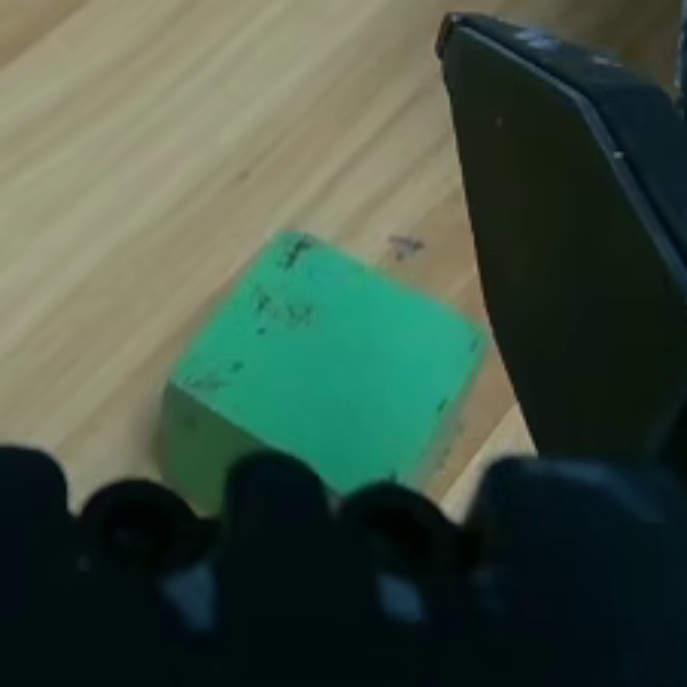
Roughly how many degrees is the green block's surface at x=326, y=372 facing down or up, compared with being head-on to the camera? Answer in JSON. {"direction": "up", "degrees": 31}
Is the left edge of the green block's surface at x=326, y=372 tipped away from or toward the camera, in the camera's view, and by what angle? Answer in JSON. {"direction": "toward", "degrees": 4}
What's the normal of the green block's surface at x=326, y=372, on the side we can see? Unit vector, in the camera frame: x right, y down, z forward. x=0.07, y=-0.53, z=-0.85
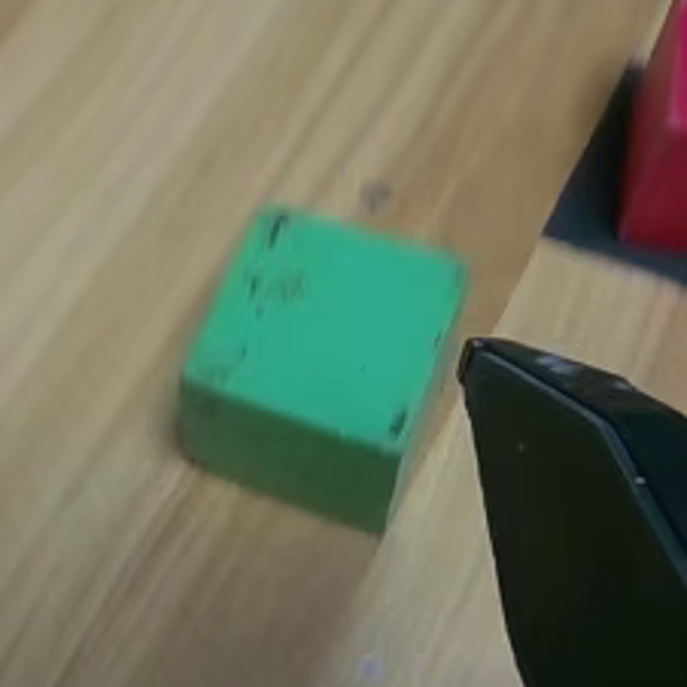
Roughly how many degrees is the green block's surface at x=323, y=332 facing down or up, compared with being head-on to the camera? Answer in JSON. {"direction": "up", "degrees": 28}
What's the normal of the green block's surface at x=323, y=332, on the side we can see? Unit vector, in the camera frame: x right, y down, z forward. x=0.00, y=-0.46, z=-0.89
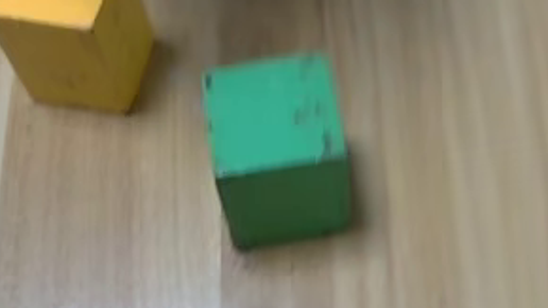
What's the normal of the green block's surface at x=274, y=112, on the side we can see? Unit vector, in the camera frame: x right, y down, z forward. x=-0.07, y=-0.65, z=-0.76
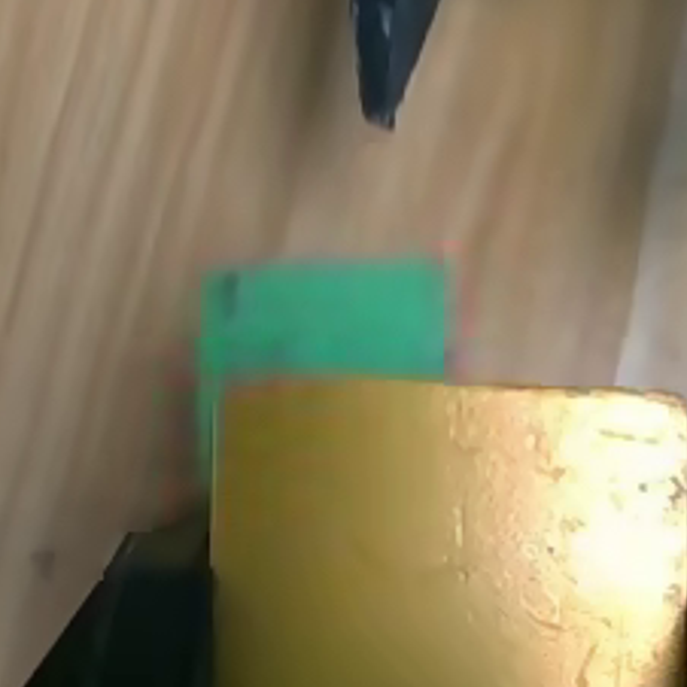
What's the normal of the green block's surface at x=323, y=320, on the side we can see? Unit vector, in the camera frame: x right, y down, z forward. x=0.00, y=-0.34, z=-0.94
